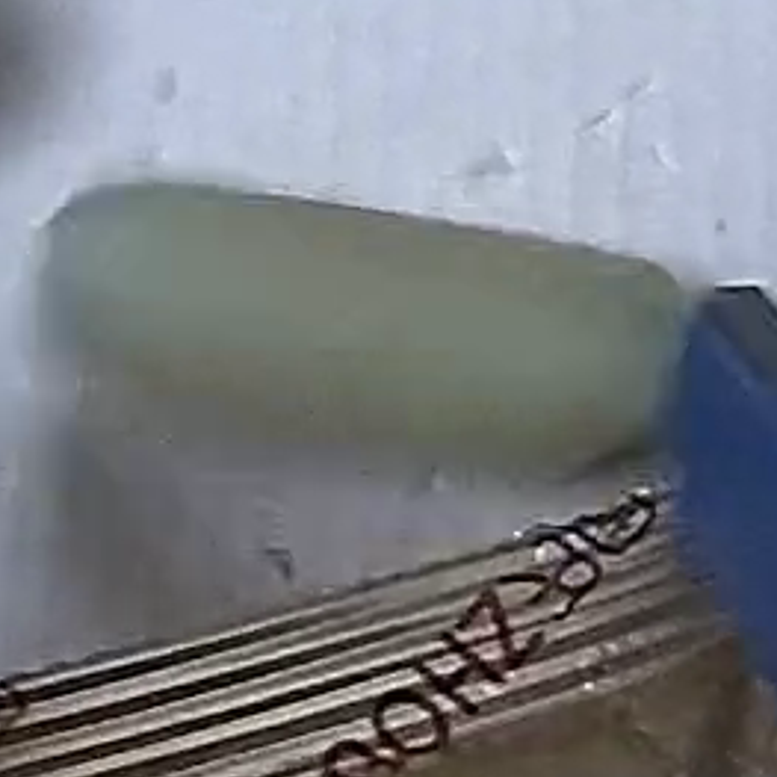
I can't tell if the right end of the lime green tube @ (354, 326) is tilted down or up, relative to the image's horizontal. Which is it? down
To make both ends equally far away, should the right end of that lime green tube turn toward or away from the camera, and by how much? turn it 5 degrees away from the camera
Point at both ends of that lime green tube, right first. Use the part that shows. (669, 394) and (41, 250)
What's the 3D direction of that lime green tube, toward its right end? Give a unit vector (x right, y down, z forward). [0.97, 0.23, -0.06]
